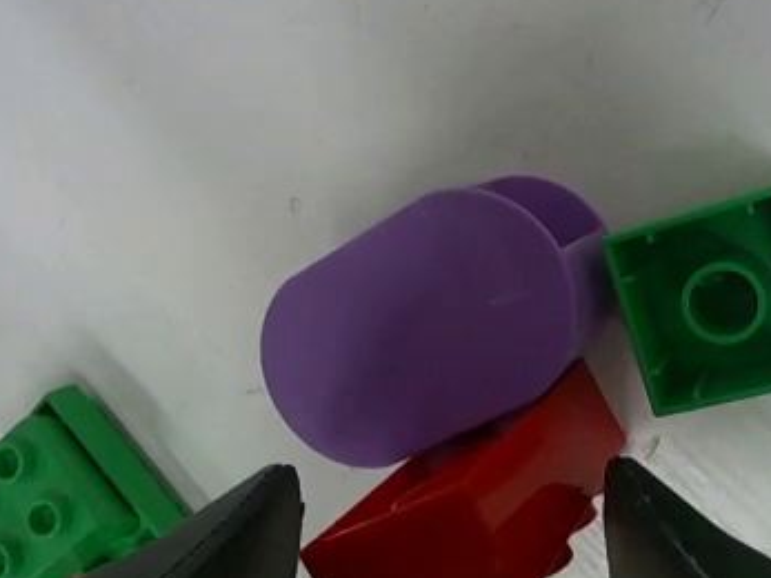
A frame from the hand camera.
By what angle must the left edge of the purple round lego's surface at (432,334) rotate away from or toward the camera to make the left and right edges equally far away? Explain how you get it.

Normal (right, down, forward): [-0.47, 0.06, -0.88]
Result: Turn it 25° toward the camera.

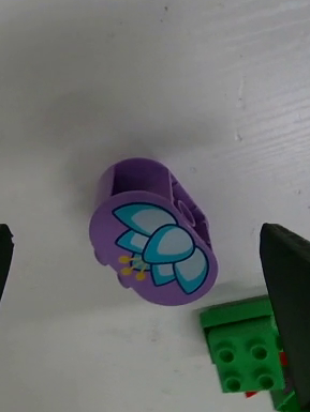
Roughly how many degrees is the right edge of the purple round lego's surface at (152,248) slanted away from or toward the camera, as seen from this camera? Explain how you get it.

Normal (right, down, forward): [-0.01, 0.51, -0.86]
Result: 1° toward.

